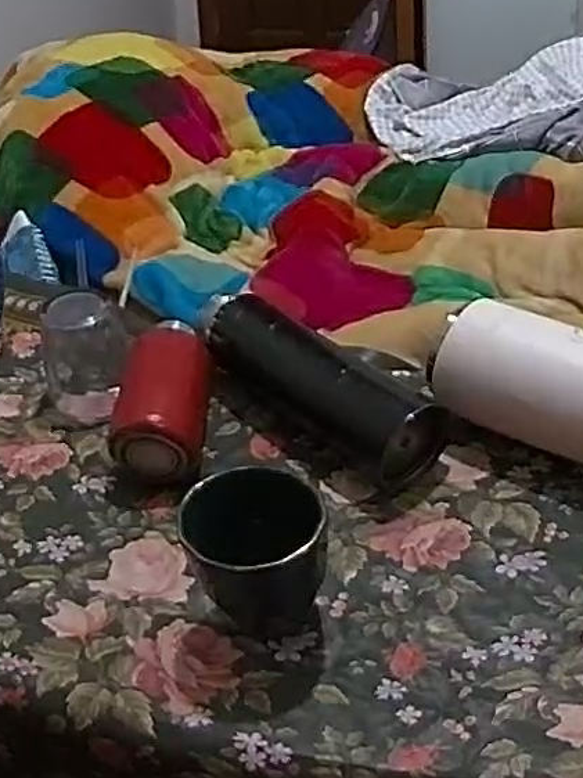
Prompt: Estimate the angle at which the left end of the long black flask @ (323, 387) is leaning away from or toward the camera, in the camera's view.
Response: away by 38°

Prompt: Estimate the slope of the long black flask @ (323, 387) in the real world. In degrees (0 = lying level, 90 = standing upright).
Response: 1°

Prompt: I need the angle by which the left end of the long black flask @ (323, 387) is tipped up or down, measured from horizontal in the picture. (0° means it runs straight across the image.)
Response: up by 36°

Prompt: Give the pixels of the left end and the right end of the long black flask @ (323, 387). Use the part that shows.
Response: (217, 308) and (432, 462)

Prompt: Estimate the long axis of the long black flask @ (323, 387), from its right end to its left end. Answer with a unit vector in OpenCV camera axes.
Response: [-0.61, -0.48, 0.63]

